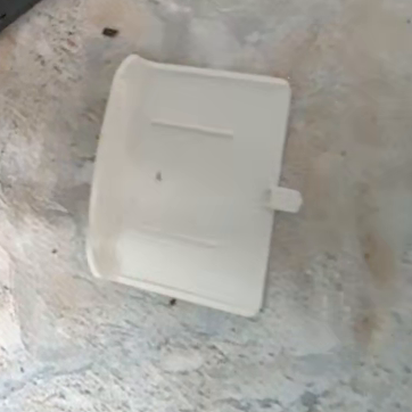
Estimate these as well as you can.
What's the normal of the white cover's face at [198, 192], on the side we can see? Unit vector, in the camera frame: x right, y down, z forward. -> [0.01, -0.06, -1.00]
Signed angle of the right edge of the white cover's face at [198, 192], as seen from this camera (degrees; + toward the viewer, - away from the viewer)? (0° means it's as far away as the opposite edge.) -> 0
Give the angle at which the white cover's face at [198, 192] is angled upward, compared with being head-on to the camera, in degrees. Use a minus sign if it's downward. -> 4
